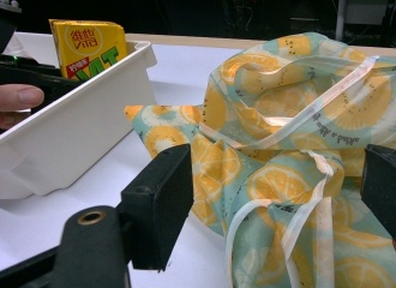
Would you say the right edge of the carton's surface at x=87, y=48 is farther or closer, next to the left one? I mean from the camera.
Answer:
Farther
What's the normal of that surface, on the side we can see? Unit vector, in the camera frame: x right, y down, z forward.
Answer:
(0.57, 0.29, -0.77)
